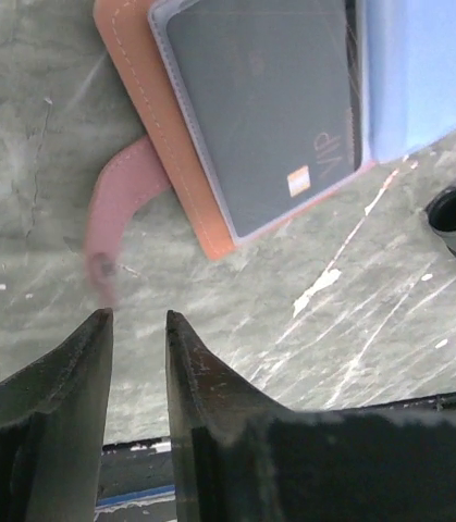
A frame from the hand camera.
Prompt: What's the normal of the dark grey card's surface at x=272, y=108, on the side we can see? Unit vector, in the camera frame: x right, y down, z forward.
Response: (0.45, 0.62, -0.64)

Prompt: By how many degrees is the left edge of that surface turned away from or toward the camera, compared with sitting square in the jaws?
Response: 21 degrees toward the camera

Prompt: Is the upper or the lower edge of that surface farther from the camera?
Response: the lower edge

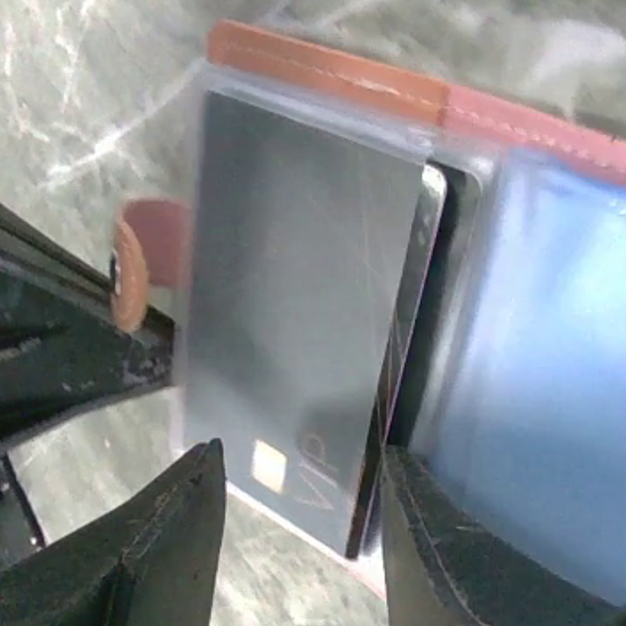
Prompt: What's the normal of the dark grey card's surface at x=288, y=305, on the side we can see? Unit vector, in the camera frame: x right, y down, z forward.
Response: (-0.69, 0.18, -0.71)

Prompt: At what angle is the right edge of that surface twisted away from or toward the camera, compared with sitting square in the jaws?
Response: 42 degrees toward the camera

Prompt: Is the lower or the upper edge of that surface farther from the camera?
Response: the lower edge

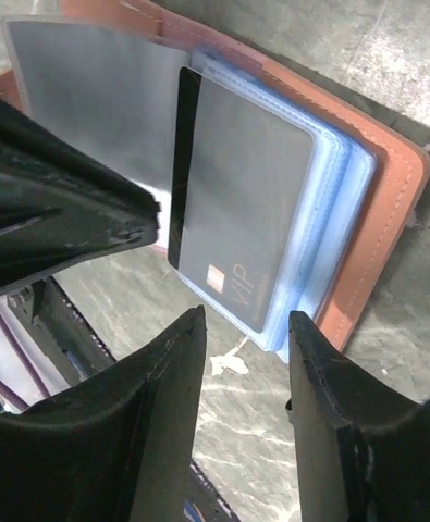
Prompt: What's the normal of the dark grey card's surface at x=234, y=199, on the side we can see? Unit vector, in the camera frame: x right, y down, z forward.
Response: (-0.69, 0.42, -0.59)

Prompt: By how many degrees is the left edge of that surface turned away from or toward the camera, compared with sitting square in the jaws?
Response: 38 degrees away from the camera

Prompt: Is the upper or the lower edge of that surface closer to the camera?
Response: the upper edge

